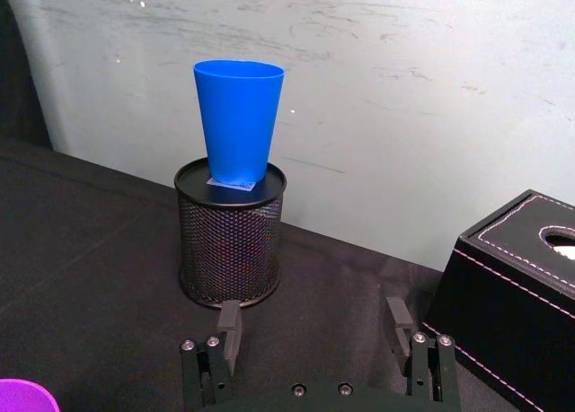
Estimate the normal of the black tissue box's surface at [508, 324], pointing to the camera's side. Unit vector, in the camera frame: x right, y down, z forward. (-0.77, 0.30, -0.57)
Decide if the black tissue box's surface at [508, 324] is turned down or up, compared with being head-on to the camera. down
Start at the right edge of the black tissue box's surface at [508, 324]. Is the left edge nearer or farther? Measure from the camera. farther
